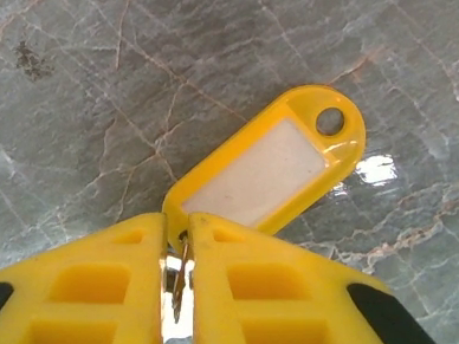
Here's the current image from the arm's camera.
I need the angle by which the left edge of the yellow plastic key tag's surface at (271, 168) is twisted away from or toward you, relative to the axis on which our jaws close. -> 2 degrees away from me
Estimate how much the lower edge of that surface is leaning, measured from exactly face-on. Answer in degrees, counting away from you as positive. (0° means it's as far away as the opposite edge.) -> 21
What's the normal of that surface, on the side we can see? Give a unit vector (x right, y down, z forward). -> (0.07, 0.37, -0.93)
